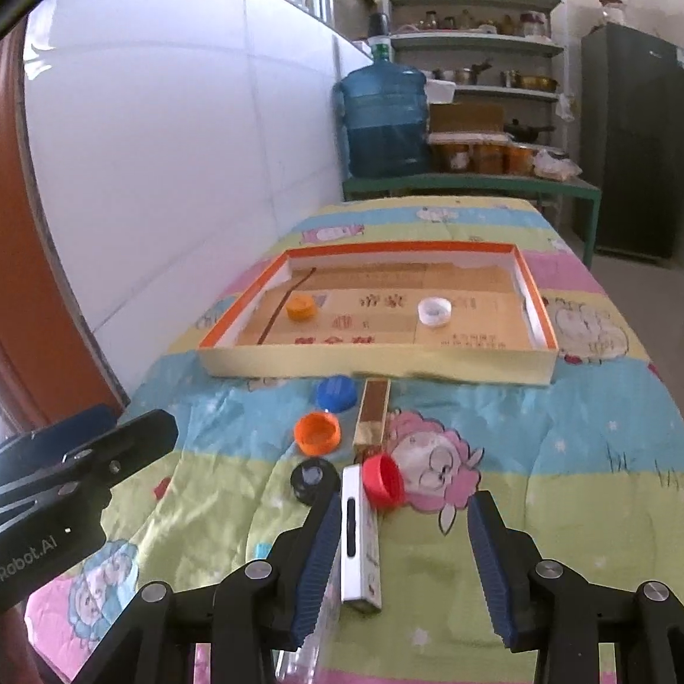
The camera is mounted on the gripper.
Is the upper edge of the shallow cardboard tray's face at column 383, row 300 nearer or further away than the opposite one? further away
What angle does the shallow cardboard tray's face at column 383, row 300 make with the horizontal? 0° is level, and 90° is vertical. 1 degree
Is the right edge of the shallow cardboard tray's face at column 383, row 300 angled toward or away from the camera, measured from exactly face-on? toward
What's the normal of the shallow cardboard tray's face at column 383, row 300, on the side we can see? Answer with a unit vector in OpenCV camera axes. x=-0.16, y=-0.81, z=-0.57
